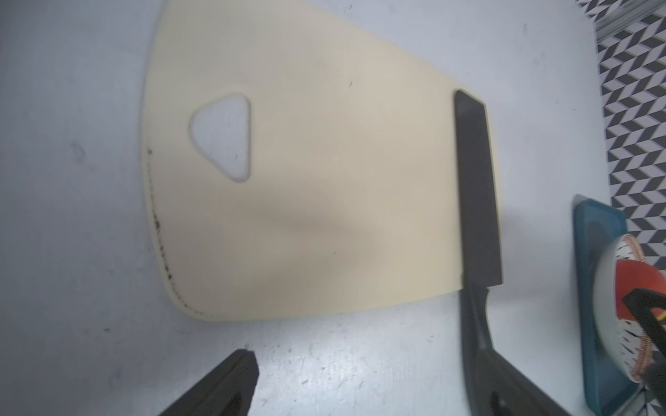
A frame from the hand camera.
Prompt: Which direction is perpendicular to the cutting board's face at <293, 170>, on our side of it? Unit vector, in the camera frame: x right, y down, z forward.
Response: x=0.46, y=-0.14, z=-0.88

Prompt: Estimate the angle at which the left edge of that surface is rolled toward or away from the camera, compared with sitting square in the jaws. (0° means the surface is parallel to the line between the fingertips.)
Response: toward by 29 degrees

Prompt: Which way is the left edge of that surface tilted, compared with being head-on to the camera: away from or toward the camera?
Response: toward

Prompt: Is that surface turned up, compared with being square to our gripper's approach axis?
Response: yep

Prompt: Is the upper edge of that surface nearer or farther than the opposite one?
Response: farther

